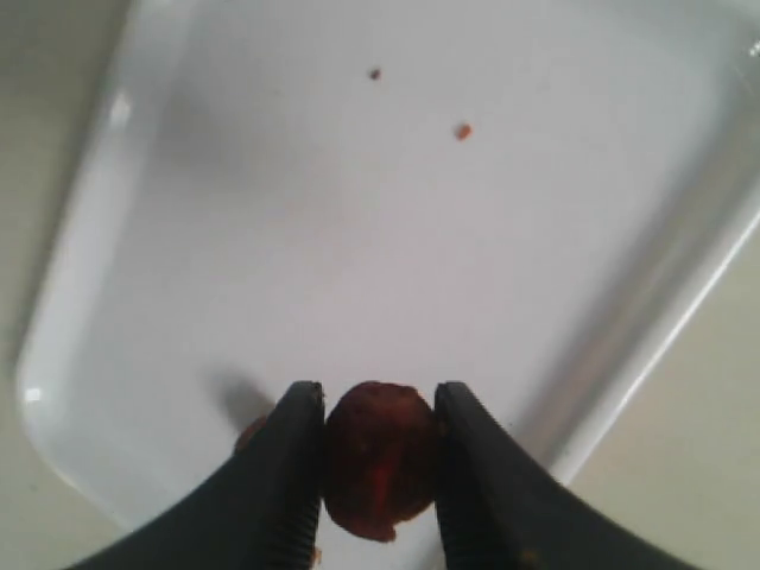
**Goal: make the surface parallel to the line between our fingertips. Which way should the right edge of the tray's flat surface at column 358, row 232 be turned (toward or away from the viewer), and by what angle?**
Turn it away from the viewer by 20°.

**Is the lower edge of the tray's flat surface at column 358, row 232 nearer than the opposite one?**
No.

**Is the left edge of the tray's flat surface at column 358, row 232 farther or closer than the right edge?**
Farther.

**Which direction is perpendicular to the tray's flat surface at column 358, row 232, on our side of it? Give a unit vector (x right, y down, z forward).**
[-0.32, 0.22, -0.92]

